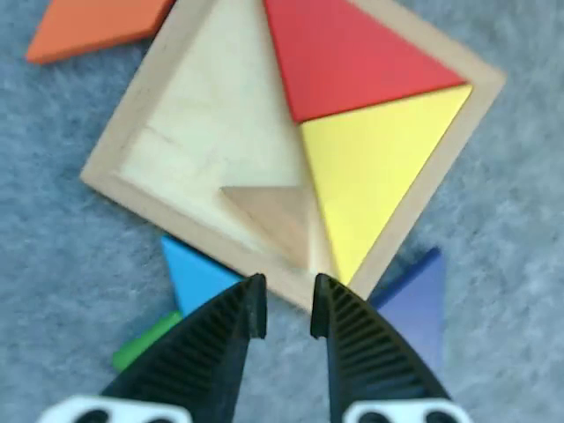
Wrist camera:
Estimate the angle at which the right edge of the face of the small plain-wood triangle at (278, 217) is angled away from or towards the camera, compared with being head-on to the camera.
away from the camera by 1 degree
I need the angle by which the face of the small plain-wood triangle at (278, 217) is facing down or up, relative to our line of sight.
down by 7 degrees
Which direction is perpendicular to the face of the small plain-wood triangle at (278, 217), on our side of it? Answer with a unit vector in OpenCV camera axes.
(0.02, 0.10, -0.99)
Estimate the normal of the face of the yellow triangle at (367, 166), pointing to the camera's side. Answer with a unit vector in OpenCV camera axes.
(0.01, 0.11, -0.99)
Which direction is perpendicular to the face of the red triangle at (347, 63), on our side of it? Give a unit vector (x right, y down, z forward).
(0.02, 0.12, -0.99)
